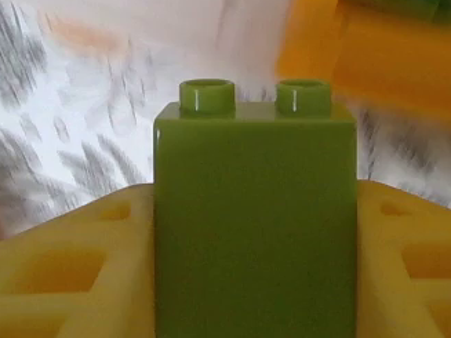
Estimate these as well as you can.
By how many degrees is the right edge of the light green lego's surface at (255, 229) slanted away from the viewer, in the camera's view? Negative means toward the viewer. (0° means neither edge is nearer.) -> 0
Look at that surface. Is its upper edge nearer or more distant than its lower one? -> Nearer
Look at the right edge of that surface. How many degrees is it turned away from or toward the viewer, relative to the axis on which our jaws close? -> 1 degree toward
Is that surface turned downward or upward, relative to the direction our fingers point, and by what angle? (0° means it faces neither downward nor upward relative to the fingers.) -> 31 degrees up
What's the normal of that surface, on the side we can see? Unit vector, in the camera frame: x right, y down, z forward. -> (-0.05, 0.19, -0.98)
